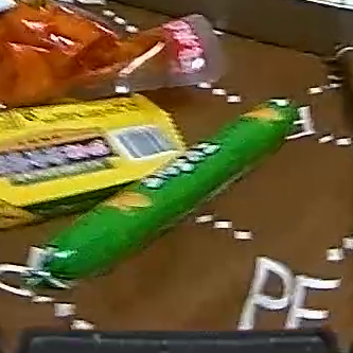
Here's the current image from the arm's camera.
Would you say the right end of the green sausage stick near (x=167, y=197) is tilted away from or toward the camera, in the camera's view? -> away from the camera
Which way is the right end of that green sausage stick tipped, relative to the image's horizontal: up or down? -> up
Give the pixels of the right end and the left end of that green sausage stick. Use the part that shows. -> (x=298, y=103) and (x=33, y=285)
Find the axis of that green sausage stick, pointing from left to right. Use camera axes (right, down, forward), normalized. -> (0.63, -0.43, 0.65)
